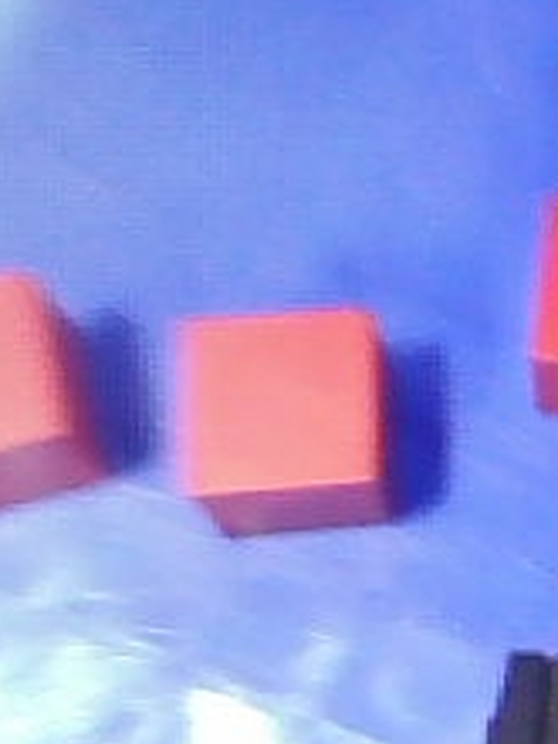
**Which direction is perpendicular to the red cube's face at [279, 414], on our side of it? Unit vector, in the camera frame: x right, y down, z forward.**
x=-0.14, y=-0.31, z=-0.94

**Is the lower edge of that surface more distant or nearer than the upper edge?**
nearer

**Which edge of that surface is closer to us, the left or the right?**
the right edge

